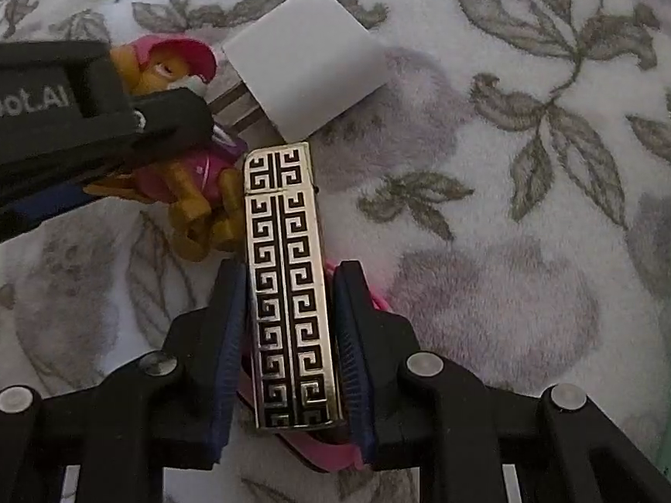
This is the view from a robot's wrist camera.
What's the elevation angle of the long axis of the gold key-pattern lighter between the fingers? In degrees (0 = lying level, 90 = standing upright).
10°
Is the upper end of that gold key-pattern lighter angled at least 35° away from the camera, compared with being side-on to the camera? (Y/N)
N
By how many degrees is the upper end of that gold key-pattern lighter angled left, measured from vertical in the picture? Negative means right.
4
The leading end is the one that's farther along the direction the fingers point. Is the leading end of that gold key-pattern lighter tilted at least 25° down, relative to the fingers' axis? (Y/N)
N
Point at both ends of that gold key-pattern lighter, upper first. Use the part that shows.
column 275, row 145 and column 296, row 431
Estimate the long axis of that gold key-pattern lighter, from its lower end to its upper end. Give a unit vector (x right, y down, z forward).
[-0.12, -0.91, 0.41]
